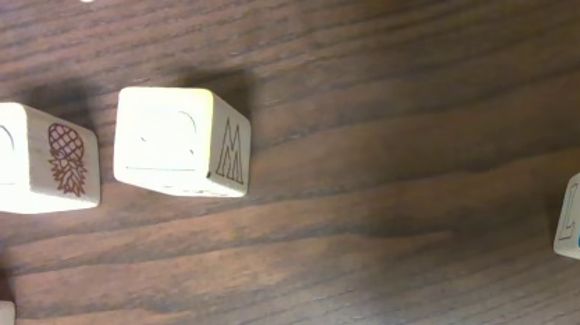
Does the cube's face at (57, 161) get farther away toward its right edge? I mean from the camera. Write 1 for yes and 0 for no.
1
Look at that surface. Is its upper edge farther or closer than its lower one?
Farther.
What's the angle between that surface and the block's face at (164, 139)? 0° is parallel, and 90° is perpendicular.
89°.
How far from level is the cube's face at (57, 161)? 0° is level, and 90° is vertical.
90°.
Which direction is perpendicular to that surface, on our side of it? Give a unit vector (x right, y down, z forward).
[0.95, -0.11, -0.29]
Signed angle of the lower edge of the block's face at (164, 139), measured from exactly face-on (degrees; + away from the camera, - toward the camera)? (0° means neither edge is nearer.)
-15
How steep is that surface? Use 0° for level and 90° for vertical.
2°.
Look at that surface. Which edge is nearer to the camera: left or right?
The right edge.
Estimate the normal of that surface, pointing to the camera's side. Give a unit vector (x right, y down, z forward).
[-0.29, -0.21, -0.93]
